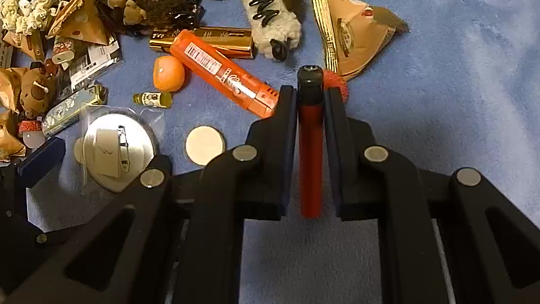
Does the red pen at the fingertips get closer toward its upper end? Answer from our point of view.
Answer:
yep
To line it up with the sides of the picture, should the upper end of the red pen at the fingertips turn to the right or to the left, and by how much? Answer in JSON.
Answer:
{"turn": "left", "degrees": 1}
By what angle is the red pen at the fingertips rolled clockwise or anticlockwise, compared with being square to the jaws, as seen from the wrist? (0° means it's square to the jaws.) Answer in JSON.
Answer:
{"direction": "none", "degrees": 0}
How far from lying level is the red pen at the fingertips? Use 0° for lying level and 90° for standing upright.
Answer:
41°
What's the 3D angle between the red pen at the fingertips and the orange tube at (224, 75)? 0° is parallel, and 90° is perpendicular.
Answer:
61°
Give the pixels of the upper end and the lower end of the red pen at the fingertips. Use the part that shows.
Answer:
(312, 65) and (310, 218)
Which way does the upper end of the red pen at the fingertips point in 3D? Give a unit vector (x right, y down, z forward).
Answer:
(-0.03, -0.86, -0.52)
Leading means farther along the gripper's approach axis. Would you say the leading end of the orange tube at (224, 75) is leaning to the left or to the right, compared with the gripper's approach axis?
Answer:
left
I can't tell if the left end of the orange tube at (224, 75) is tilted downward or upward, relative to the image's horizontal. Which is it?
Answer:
up
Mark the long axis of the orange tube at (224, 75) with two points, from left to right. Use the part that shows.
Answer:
(176, 37) and (274, 111)
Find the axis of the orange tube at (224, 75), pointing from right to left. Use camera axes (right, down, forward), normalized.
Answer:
(-0.82, -0.57, 0.05)
